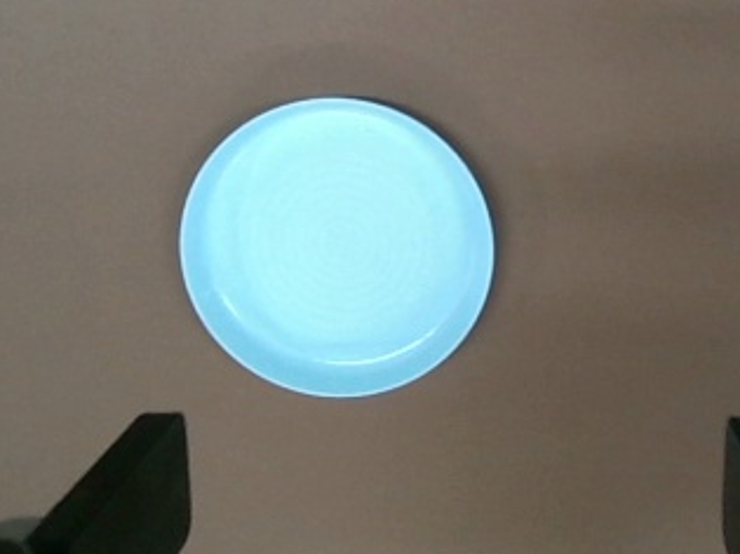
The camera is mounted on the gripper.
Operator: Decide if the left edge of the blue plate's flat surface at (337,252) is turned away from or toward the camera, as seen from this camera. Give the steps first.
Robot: Normal (right, down, forward): [-0.13, 0.33, -0.93]
Result: away from the camera
